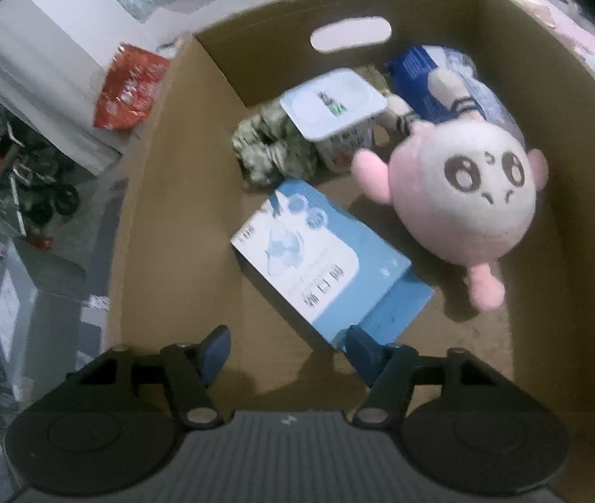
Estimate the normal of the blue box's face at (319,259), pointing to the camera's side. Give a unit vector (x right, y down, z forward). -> x=-0.31, y=-0.32, z=-0.90
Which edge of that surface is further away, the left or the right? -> left
